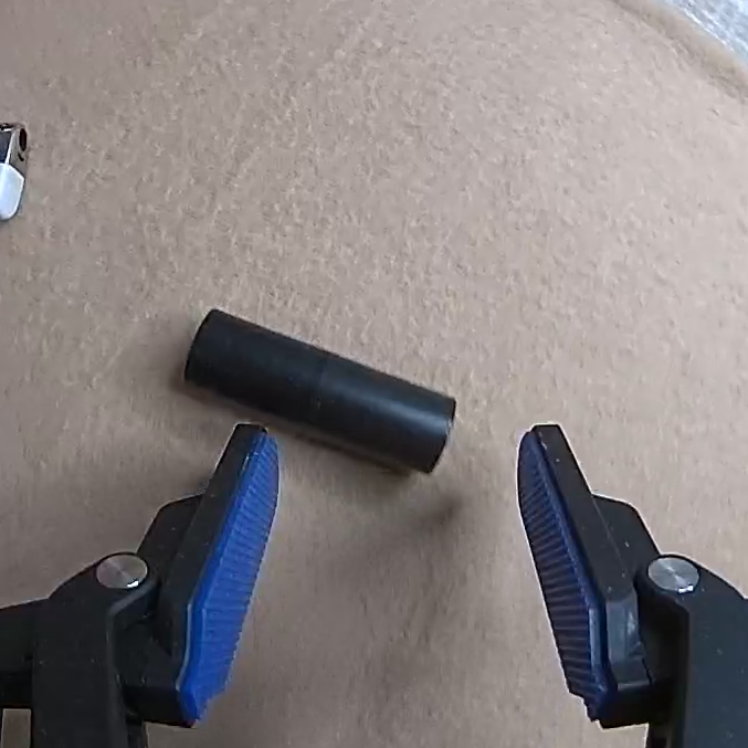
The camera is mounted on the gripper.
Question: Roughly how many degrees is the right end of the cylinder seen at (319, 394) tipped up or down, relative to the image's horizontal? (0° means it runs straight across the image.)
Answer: 24 degrees down

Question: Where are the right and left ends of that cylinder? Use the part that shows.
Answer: (445, 448) and (194, 337)

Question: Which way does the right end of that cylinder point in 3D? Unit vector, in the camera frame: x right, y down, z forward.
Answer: x=0.92, y=0.40, z=0.01

